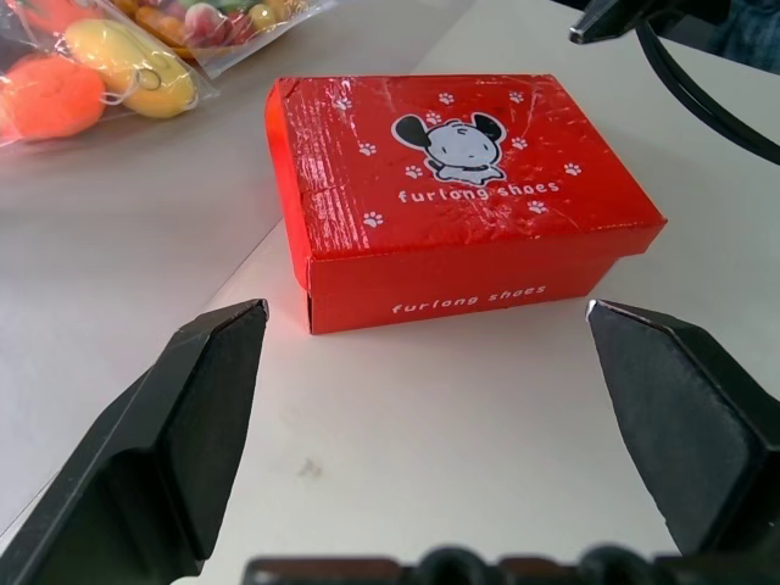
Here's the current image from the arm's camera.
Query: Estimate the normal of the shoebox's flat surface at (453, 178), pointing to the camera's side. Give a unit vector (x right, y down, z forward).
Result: [0.11, -0.57, -0.81]
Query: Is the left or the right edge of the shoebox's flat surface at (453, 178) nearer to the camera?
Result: The left edge.
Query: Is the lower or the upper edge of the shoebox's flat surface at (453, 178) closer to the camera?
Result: The lower edge.
